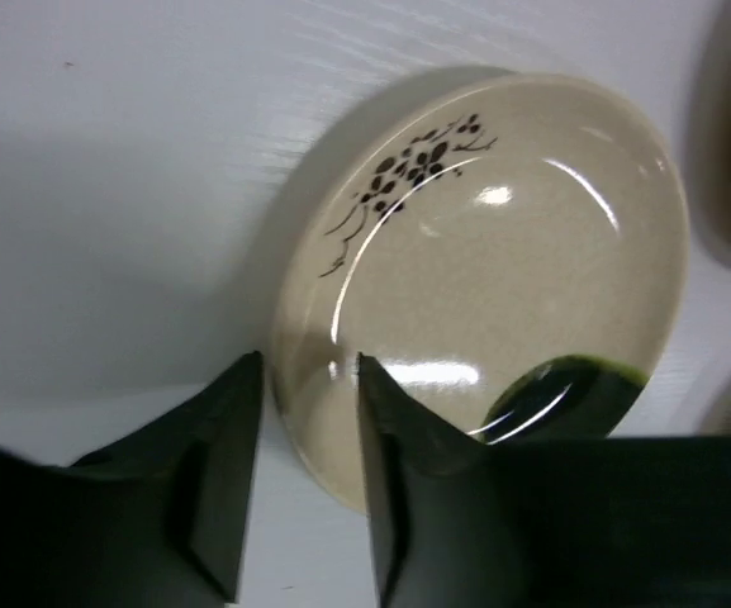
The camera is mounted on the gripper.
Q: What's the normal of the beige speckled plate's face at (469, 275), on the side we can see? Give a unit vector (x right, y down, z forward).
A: [0.37, 0.36, -0.86]
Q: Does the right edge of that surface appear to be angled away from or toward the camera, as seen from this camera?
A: away from the camera
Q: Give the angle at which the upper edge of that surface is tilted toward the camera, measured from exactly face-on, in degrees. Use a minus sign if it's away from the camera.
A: 22
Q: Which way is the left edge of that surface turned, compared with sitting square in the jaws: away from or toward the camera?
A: toward the camera
